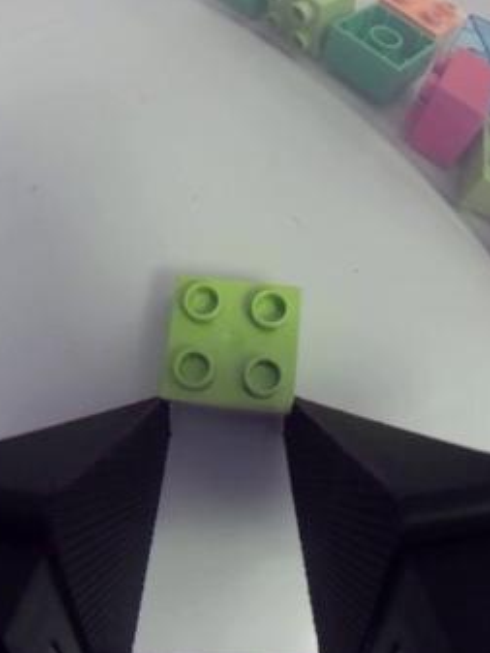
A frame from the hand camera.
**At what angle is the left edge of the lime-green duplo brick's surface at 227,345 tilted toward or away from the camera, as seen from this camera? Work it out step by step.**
Normal (right, down, forward): (-0.01, -0.20, -0.98)
Result: away from the camera by 3 deg

